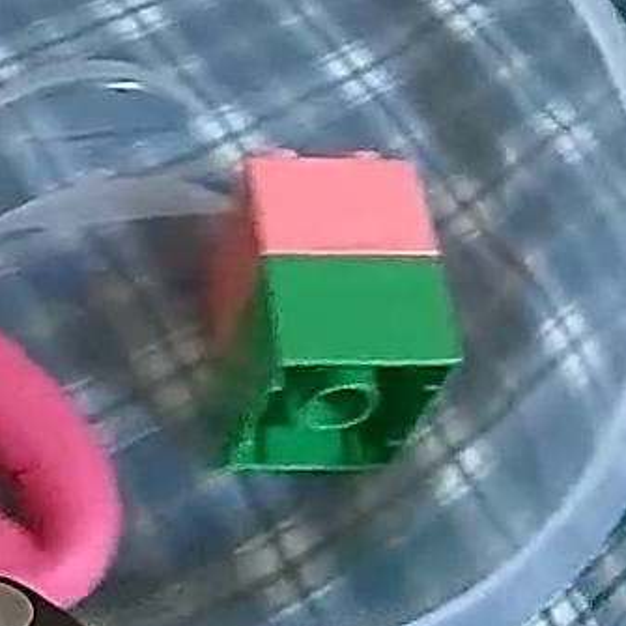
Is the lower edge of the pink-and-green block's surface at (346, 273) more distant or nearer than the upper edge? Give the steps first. Normal (right, down, forward): x=0.31, y=-0.57, z=-0.76
Result: Nearer.
